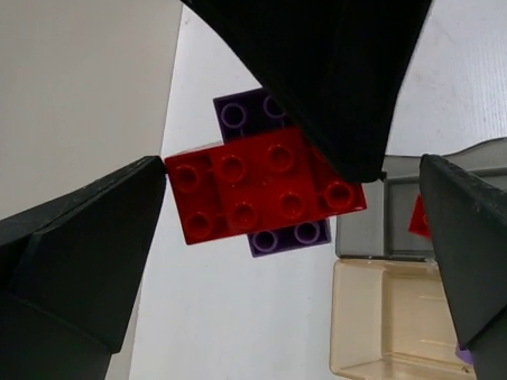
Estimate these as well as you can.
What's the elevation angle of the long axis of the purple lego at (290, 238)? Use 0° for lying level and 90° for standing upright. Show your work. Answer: Ends: right (330, 230); left (249, 246)
Axis, left to right (right, down, forward): (0.95, -0.19, -0.24)
Up: (-0.73, -0.18, -0.66)
Result: 30 degrees.
